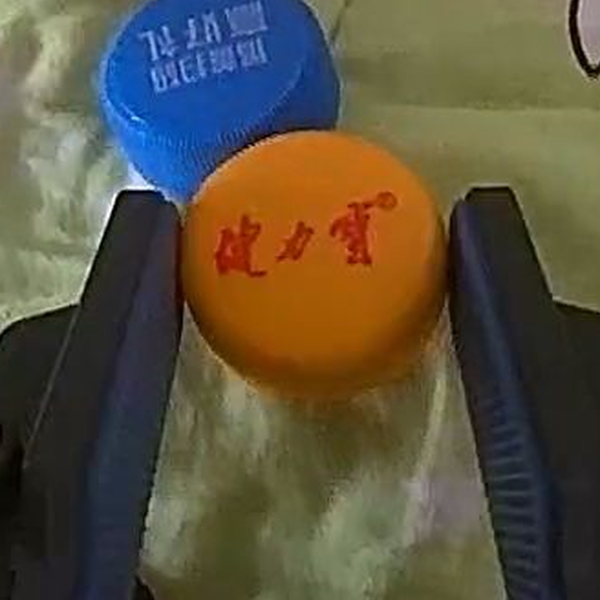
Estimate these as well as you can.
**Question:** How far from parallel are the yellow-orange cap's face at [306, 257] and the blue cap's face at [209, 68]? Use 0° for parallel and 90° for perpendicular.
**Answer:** 7°

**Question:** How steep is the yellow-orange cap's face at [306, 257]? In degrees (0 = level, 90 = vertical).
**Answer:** 6°

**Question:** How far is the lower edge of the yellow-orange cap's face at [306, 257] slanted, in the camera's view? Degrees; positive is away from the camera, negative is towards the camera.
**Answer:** -17

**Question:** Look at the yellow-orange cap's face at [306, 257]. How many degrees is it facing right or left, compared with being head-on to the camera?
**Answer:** 3° left

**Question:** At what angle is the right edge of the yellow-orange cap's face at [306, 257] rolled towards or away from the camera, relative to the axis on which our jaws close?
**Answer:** 2° towards

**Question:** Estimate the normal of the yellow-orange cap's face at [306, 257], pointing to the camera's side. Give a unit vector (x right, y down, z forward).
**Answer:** (-0.05, -0.26, -0.97)

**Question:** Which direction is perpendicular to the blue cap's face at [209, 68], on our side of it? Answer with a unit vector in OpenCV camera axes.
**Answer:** (-0.15, -0.33, -0.93)

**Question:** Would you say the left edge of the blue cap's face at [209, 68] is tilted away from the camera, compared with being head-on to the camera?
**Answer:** yes

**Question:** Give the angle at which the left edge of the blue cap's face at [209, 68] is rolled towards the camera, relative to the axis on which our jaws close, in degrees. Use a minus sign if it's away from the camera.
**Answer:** -8

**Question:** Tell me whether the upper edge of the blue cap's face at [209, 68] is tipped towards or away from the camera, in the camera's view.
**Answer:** away

